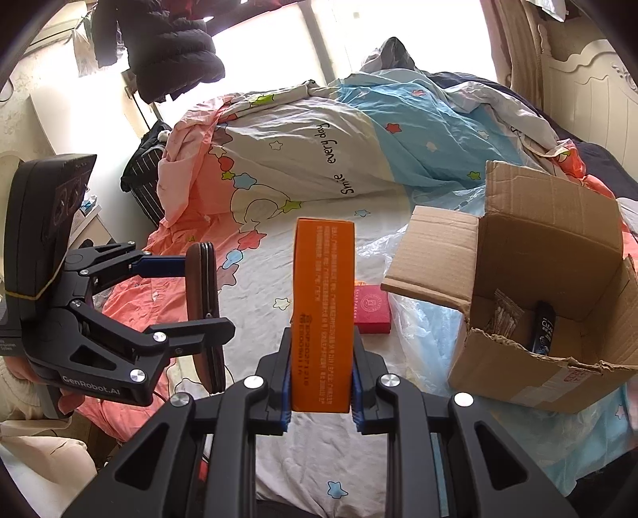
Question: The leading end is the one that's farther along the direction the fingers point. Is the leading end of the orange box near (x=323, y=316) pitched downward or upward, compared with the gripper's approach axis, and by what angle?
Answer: 66 deg upward.

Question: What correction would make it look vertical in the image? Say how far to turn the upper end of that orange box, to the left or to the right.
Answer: Turn it 1 deg to the left.

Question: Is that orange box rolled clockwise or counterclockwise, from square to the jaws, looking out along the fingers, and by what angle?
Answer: 1 deg clockwise.

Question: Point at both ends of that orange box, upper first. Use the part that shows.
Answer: (x=324, y=218) and (x=321, y=413)

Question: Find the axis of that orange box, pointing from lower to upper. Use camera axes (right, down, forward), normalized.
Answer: [0.02, -0.98, 0.21]

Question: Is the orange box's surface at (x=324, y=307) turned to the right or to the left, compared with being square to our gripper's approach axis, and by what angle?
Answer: 0 deg.

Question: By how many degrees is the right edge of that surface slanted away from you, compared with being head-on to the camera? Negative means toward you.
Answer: 1

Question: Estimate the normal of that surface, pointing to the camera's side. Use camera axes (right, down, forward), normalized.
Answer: [0.00, -0.21, -0.98]

